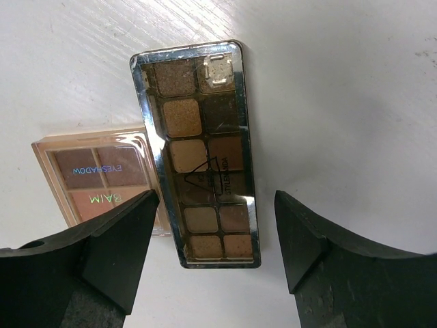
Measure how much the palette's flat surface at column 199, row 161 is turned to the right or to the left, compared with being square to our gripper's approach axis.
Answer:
5° left.
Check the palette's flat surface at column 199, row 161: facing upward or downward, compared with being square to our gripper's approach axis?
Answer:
Up.
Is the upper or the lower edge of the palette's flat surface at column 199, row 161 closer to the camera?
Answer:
Upper.
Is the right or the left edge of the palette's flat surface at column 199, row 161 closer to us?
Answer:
Right.
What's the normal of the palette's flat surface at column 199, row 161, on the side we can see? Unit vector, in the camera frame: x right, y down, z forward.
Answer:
x=-0.11, y=0.42, z=-0.90
